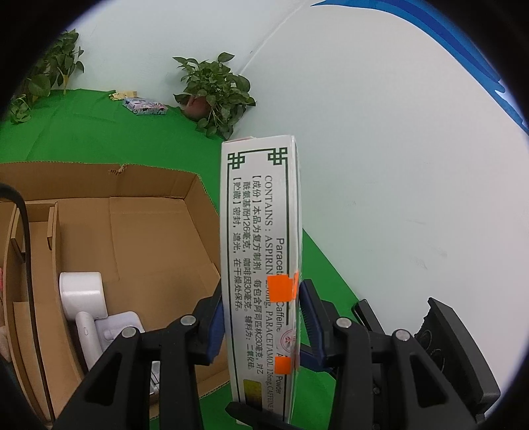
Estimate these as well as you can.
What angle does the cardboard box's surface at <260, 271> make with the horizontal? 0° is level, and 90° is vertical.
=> 70°
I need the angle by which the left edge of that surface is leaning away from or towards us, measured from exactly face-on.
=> 16° away from us
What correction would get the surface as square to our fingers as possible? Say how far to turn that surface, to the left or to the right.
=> turn it 15° to the right
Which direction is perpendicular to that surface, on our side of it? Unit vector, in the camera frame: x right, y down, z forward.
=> x=-0.25, y=-0.07, z=-0.97
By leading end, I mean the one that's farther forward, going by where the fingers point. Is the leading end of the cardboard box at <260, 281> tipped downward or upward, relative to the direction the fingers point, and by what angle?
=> 74° upward
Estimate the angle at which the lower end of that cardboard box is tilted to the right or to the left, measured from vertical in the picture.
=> 1° to the right
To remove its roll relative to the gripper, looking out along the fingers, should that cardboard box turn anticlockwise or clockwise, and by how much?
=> turn it 1° clockwise
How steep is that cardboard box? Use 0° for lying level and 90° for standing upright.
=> 40°
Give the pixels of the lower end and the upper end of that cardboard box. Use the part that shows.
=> <265, 423> and <258, 135>
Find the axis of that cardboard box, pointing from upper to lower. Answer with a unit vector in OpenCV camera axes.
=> x=0.02, y=1.00, z=-0.08
